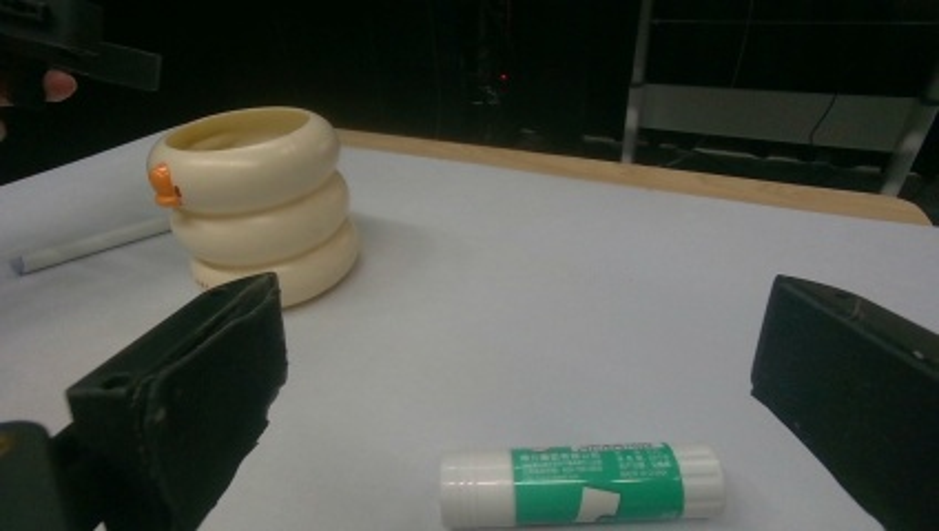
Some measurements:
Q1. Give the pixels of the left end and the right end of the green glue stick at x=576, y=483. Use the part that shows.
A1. x=441, y=485 and x=724, y=481

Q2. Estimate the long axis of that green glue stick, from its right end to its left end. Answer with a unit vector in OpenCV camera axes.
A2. (-1.00, 0.03, 0.05)

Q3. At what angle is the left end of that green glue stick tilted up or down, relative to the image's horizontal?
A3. Down by 1°

